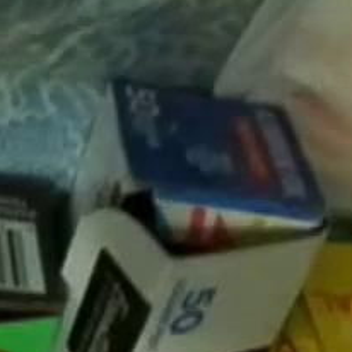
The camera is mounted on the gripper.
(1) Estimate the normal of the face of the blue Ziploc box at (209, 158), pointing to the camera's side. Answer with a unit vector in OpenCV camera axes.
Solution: x=0.28, y=-0.77, z=-0.58
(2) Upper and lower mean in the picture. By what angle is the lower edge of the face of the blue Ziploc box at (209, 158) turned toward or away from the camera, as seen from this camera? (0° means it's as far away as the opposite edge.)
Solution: Toward the camera by 54°.
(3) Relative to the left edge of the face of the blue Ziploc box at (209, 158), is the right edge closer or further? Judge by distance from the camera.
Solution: Further.
